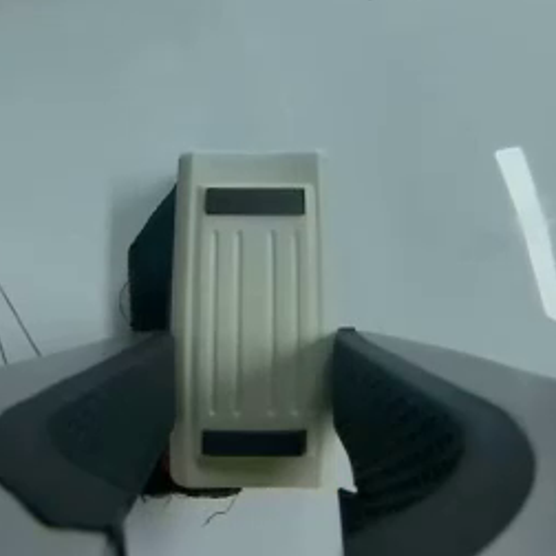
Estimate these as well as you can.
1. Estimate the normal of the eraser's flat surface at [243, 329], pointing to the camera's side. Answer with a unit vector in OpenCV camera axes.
(0.05, 0.02, -1.00)
